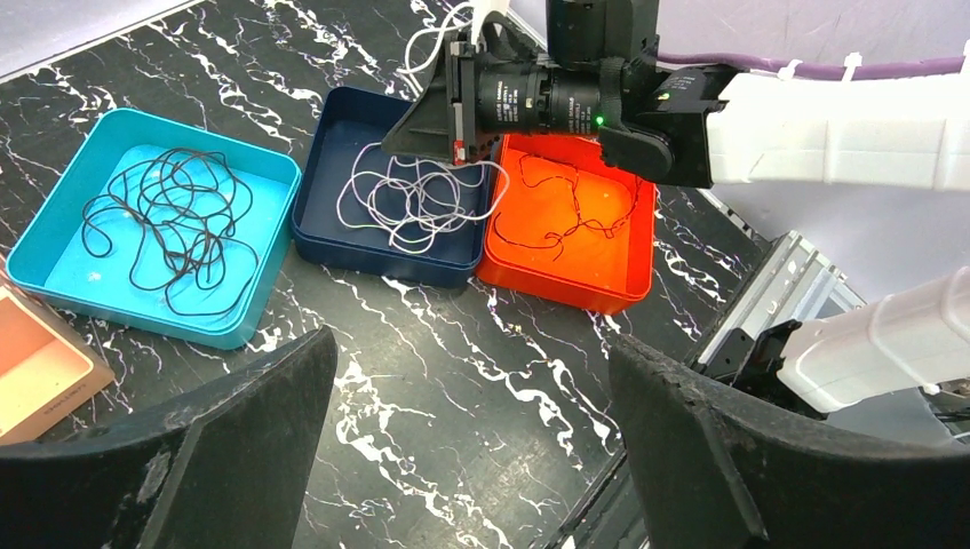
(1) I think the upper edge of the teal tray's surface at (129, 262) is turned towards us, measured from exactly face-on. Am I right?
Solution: No
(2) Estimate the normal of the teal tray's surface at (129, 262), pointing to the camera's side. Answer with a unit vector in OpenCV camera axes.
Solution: (0.25, -0.37, -0.89)
